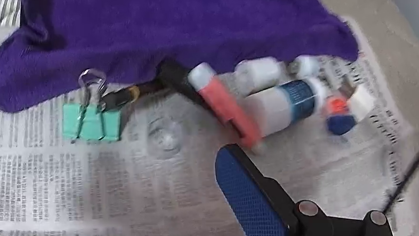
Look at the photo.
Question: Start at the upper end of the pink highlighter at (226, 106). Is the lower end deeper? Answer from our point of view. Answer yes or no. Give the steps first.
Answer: Ends: lower (258, 143); upper (192, 69)
Axis, upper to lower (right, down, forward): x=0.65, y=0.70, z=0.30
Result: Yes.

